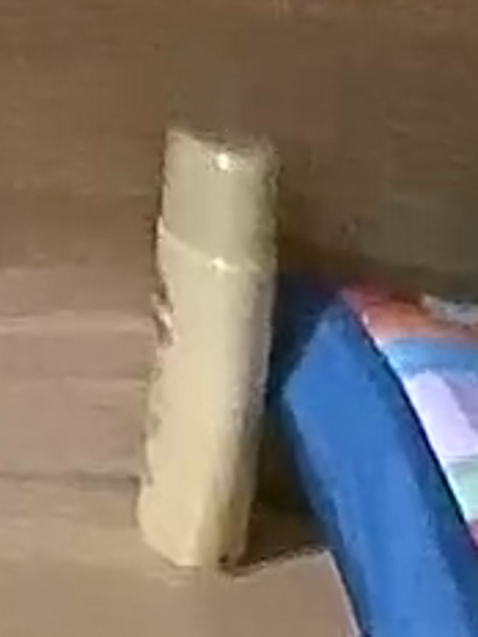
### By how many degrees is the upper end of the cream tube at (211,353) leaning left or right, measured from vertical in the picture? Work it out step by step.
Ends: upper (221,135); lower (190,571)
Result: Right by 4°.

